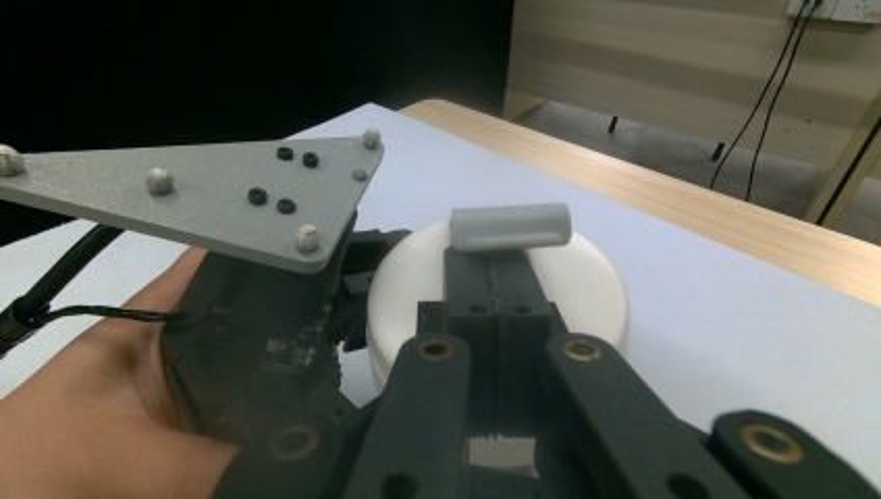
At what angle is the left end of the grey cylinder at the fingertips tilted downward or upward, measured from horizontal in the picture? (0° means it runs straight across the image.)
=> 3 degrees down
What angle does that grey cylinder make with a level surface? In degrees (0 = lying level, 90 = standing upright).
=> 8 degrees
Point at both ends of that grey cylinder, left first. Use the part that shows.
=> (451, 234) and (570, 227)
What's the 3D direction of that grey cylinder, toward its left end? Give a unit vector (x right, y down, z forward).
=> (-0.97, 0.05, 0.24)
